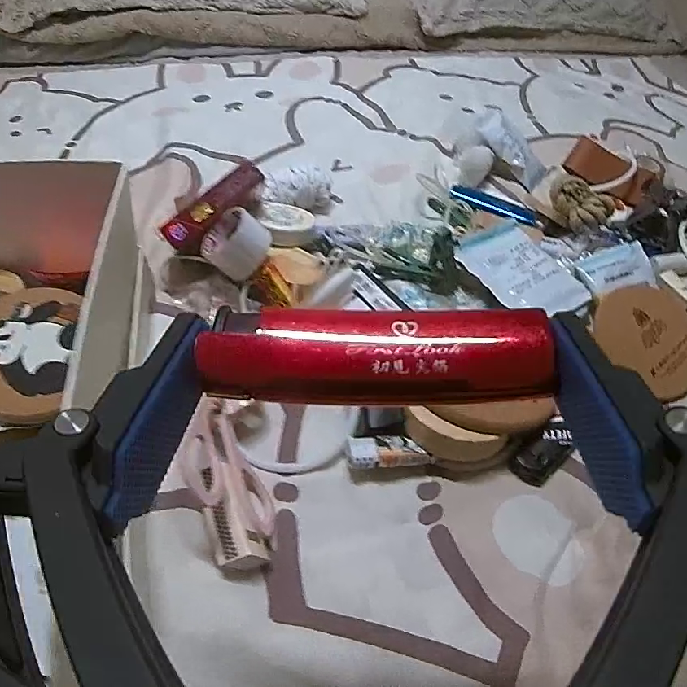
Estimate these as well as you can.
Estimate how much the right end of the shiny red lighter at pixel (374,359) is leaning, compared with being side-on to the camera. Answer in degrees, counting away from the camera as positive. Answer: -1
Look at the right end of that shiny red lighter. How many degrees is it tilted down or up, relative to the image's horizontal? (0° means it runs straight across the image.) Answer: 0°
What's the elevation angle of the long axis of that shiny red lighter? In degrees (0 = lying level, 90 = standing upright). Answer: 4°
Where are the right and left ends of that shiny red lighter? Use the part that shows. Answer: (554,353) and (194,350)
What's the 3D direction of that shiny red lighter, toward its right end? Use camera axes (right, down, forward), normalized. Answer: [1.00, 0.02, -0.08]
